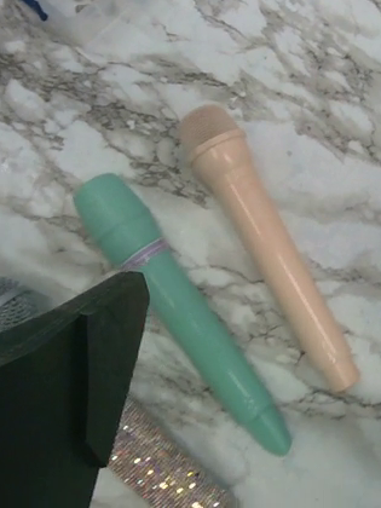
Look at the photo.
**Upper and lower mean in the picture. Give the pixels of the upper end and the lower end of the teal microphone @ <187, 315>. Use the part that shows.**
<93, 178> and <284, 454>

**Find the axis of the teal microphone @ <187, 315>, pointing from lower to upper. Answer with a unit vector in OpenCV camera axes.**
x=-0.56, y=-0.83, z=0.04

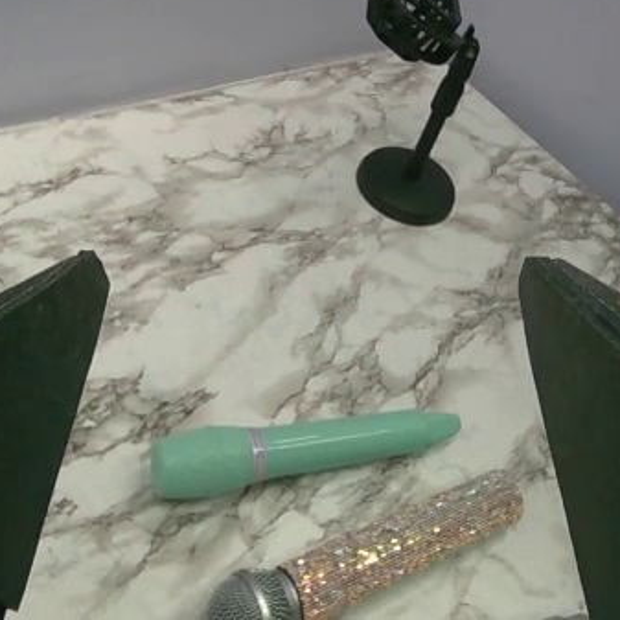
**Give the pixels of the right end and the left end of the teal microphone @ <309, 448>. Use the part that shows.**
<459, 423> and <152, 473>

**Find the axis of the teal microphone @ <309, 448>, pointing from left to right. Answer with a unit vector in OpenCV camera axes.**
x=0.90, y=-0.05, z=0.44

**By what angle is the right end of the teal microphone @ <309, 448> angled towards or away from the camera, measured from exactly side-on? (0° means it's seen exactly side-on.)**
26° away from the camera

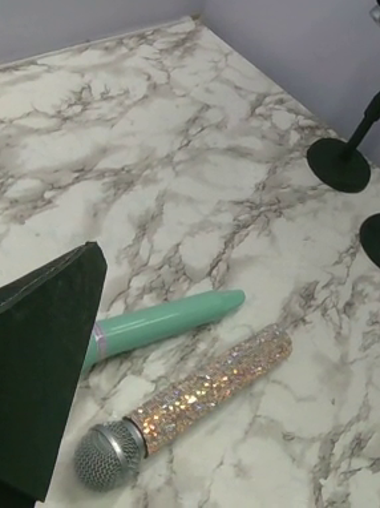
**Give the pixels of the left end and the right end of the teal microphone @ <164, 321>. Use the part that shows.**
<77, 348> and <245, 295>

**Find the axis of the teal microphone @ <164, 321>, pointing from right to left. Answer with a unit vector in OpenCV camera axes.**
x=-0.84, y=0.19, z=-0.51

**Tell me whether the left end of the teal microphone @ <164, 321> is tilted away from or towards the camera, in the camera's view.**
towards the camera

